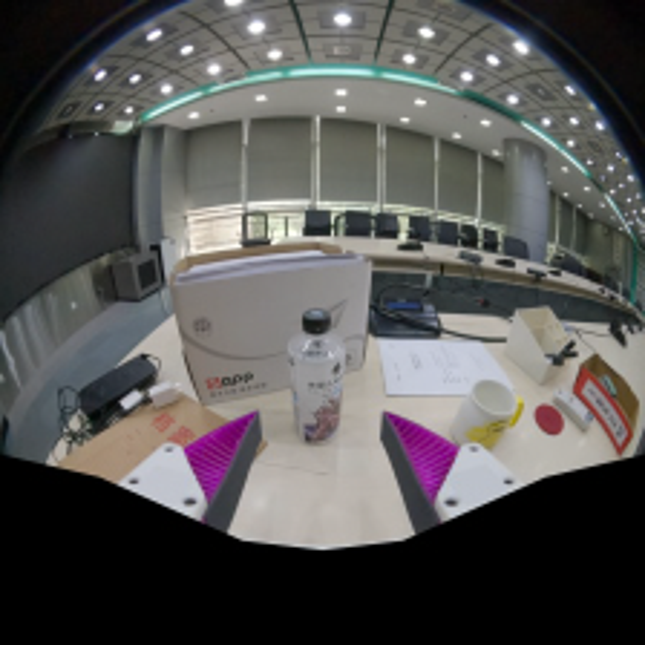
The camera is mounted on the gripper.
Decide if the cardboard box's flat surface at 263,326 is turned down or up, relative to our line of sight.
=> Down.
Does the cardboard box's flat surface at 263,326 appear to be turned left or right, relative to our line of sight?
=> Right.
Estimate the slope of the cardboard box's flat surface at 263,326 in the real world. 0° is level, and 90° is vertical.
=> 88°.
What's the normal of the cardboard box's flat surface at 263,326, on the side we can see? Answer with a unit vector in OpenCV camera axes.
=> [0.38, 0.43, -0.82]
